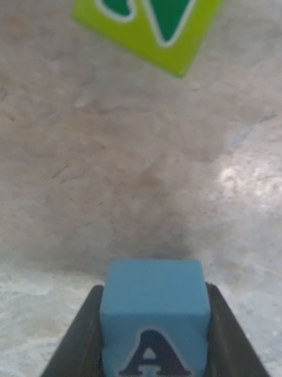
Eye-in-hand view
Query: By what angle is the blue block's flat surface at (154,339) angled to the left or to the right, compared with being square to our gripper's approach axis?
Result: 2 degrees left
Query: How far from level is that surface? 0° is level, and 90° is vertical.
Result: 6 degrees
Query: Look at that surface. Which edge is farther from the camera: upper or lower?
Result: Lower
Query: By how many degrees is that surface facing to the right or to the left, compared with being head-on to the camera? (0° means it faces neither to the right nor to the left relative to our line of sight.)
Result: 3 degrees left
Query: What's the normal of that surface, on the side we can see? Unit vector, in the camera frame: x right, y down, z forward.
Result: [-0.08, 0.44, -0.90]
